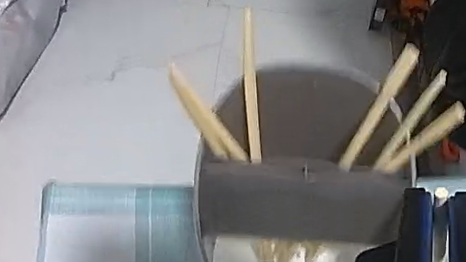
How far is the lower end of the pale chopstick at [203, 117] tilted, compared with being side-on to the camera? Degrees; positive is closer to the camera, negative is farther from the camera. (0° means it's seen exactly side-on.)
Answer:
-42
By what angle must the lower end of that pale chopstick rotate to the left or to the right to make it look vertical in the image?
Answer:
turn it left by 37°
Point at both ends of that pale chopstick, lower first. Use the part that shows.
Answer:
[240, 165] and [167, 67]
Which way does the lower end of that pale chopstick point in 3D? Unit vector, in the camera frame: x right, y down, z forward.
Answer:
[0.43, 0.58, 0.70]
